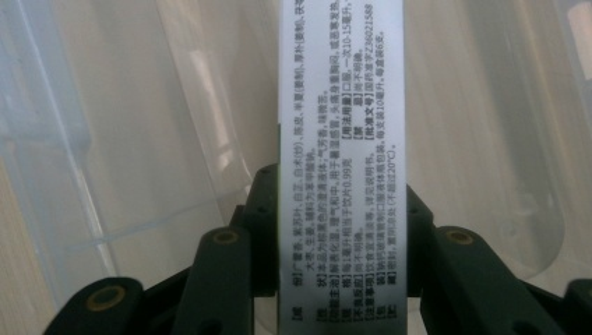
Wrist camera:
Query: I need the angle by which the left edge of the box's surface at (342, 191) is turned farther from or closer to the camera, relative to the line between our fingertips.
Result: 5° closer.
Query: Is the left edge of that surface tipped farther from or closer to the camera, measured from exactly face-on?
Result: Closer.
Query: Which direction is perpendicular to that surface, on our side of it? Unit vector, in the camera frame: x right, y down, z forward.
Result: (0.09, -0.01, -1.00)
